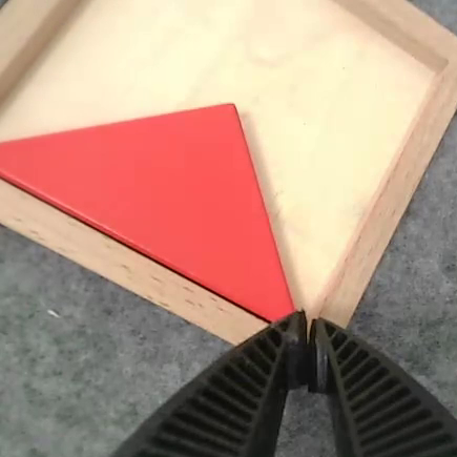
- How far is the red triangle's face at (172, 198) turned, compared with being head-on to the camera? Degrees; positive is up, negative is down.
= 12
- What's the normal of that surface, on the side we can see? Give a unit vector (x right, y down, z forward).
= (0.05, -0.15, -0.99)
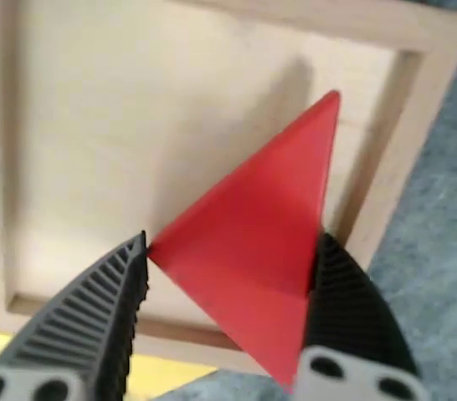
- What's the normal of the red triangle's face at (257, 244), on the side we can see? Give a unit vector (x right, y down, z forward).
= (0.03, 0.45, -0.89)
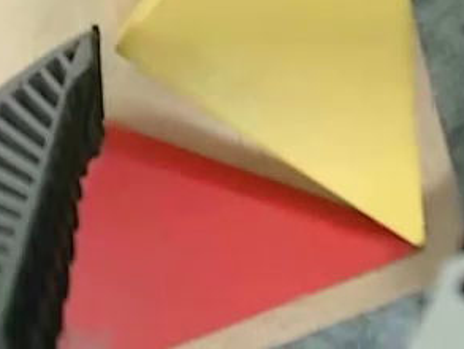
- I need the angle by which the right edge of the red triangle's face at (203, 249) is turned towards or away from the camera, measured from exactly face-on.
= Away from the camera by 7 degrees.
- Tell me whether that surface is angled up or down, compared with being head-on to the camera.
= Down.
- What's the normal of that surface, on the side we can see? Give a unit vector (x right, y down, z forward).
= (0.13, 0.60, -0.79)
